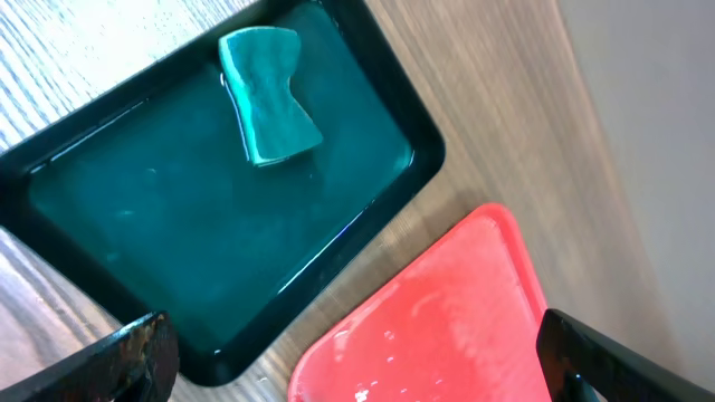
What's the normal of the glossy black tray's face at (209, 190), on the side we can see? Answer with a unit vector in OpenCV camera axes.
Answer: x=0.48, y=0.04, z=-0.88
